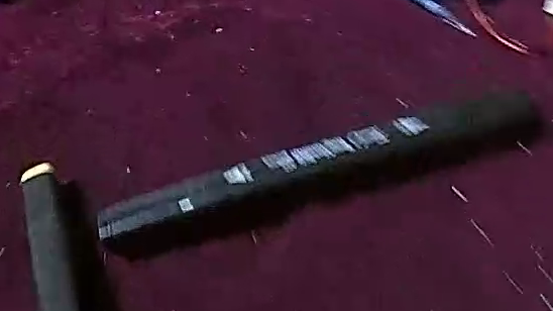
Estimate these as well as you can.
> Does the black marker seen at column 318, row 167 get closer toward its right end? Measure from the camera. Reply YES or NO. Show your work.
Ends: right column 537, row 105; left column 99, row 238
Axis, left to right (right, down, forward): x=0.95, y=-0.30, z=0.11
Result: NO
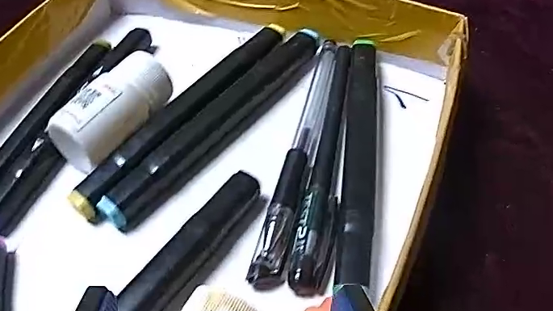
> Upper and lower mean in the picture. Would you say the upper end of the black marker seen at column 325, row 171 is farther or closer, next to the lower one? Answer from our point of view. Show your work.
Ends: upper column 342, row 46; lower column 303, row 295
Axis, lower to upper (right, down, forward): x=0.18, y=-0.77, z=0.61
Result: farther
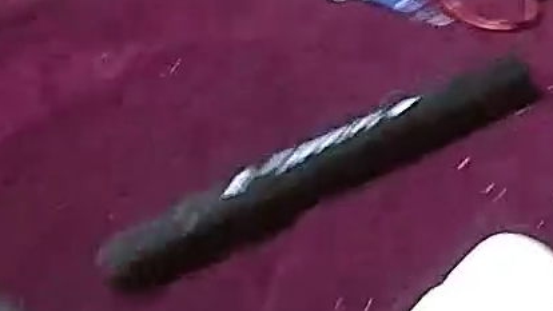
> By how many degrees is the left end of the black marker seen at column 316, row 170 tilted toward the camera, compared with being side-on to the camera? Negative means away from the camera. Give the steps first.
Ends: left column 107, row 281; right column 531, row 71
Axis, right to left (right, down, forward): x=-0.87, y=0.42, z=-0.25
Result: 18
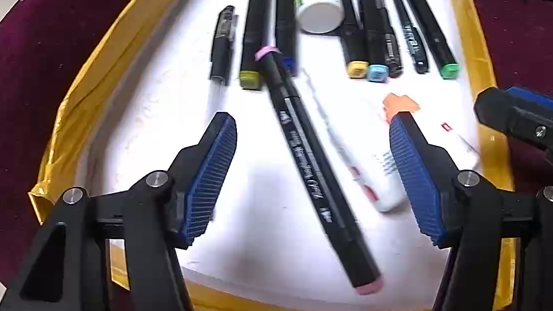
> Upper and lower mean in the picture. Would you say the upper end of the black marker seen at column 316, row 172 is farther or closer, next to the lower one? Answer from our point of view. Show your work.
Ends: upper column 266, row 46; lower column 371, row 293
Axis, lower to upper (right, down, forward): x=-0.33, y=-0.92, z=0.22
Result: farther
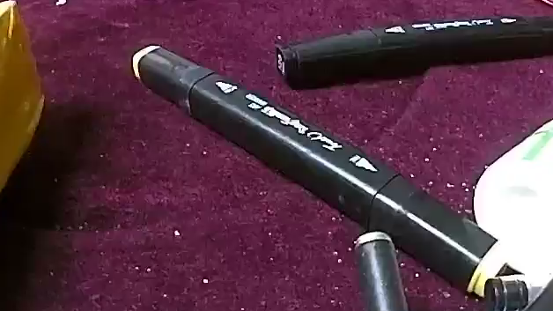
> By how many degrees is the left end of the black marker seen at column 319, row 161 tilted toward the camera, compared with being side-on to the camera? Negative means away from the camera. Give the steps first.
Ends: left column 134, row 56; right column 497, row 276
Axis, right to left (right, down, forward): x=-0.72, y=-0.45, z=0.52
Result: -32
